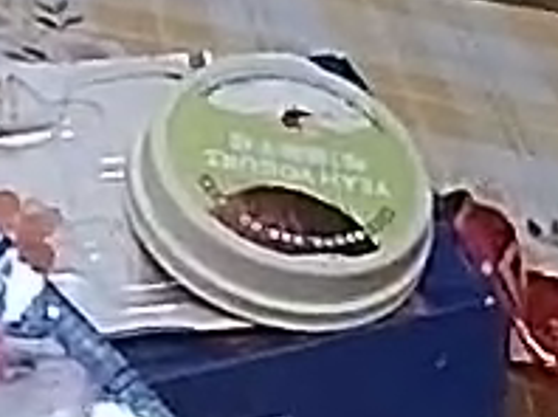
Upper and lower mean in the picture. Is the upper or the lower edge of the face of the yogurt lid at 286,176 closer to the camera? Lower
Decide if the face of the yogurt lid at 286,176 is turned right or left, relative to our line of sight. Right
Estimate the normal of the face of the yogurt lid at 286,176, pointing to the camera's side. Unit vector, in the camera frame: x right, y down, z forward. x=0.27, y=-0.66, z=-0.70
